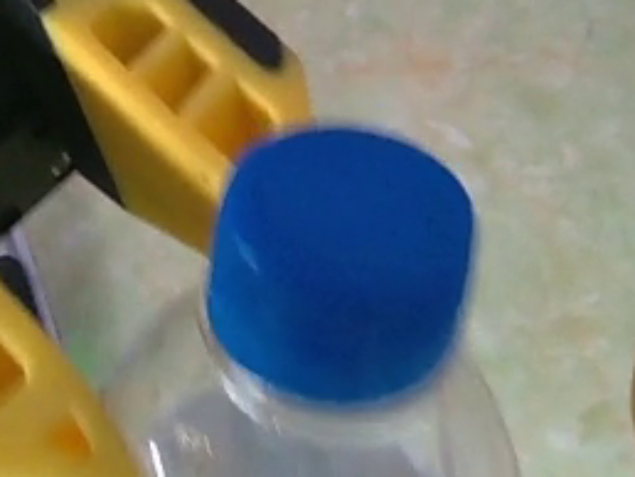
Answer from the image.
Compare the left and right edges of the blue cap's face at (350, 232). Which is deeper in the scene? The right edge
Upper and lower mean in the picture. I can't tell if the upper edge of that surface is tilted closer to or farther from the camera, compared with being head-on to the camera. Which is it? Farther from the camera
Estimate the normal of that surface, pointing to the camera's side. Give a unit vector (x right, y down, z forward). (0.11, -0.67, -0.73)
